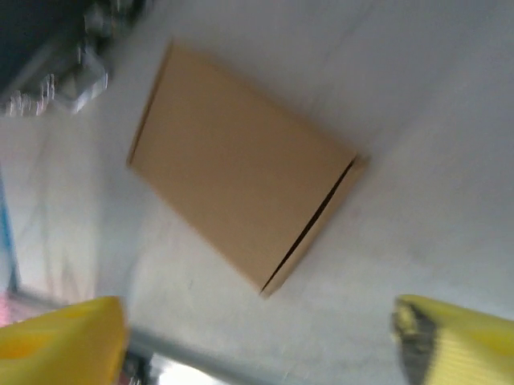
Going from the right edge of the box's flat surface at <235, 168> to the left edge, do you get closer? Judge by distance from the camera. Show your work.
Normal (right, down, forward): x=-0.50, y=0.13, z=-0.86
Result: no

